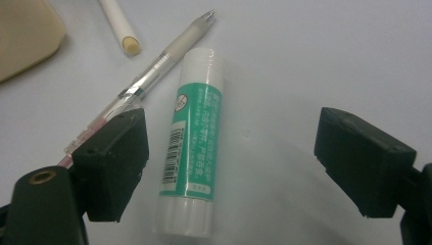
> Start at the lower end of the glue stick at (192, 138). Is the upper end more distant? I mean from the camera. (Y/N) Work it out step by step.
Ends: upper (206, 48); lower (179, 235)
Axis, lower to upper (right, down, forward): [0.09, -0.89, 0.45]
Result: Y
